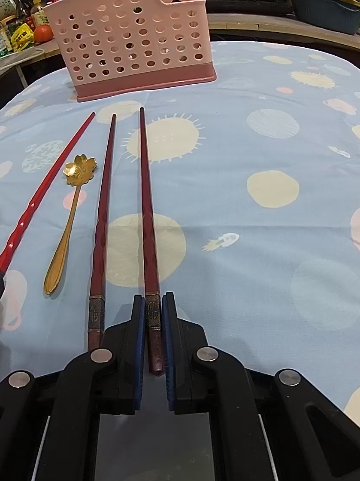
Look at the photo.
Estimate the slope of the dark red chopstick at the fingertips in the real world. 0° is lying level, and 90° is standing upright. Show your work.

Ends: lower (157, 375); upper (142, 107)
Axis, upper to lower (right, down, forward): [0.12, 0.79, -0.60]
Up: [-0.12, -0.57, -0.81]
Result: 1 deg.

